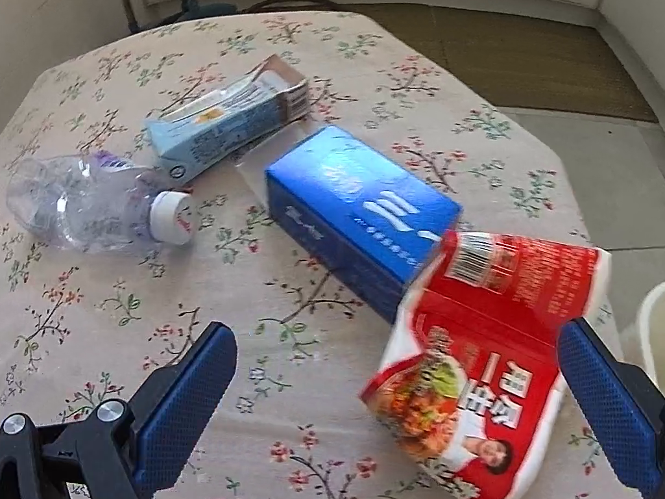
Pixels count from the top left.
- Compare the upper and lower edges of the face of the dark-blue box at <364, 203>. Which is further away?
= The upper edge
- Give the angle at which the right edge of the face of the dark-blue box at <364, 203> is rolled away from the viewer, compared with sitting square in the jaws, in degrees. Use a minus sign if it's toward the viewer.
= 3
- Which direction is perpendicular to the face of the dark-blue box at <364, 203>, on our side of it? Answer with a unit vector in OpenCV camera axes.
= x=-0.08, y=-0.49, z=-0.87
